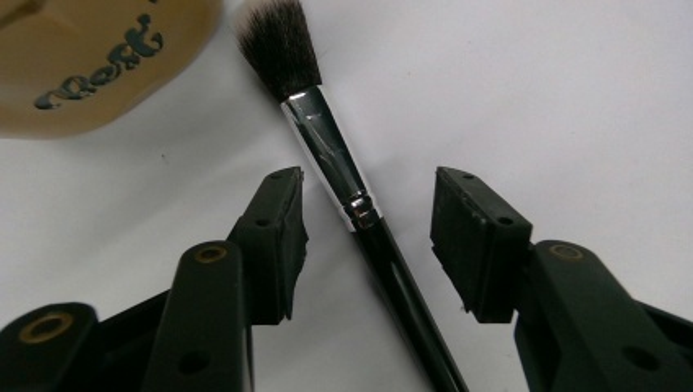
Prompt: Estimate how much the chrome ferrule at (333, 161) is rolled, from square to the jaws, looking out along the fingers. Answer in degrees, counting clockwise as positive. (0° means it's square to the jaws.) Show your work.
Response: Ends: upper (299, 91); lower (366, 228)
Axis, lower to upper (right, down, forward): (-0.44, -0.89, -0.09)
Fingers: (0.00, -0.30, 0.95)
Result: -26

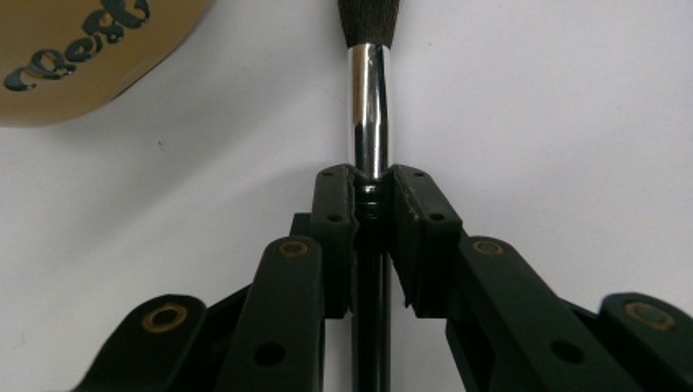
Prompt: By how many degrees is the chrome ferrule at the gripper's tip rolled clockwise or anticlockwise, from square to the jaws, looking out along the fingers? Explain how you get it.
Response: Ends: upper (367, 44); lower (370, 179)
Axis, lower to upper (right, down, forward): (-0.04, -0.99, -0.16)
Fingers: (0.00, -0.30, 0.95)
Result: 2° anticlockwise.

